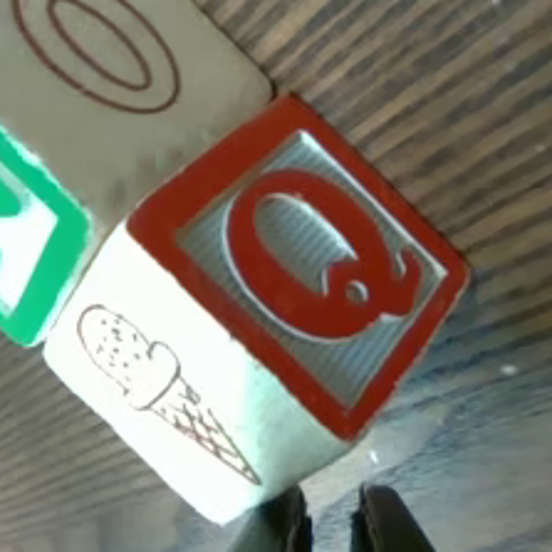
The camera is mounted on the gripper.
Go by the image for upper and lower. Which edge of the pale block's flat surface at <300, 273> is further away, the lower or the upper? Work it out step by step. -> Normal (right, down, forward): [0.47, -0.40, -0.78]
Result: The upper edge.
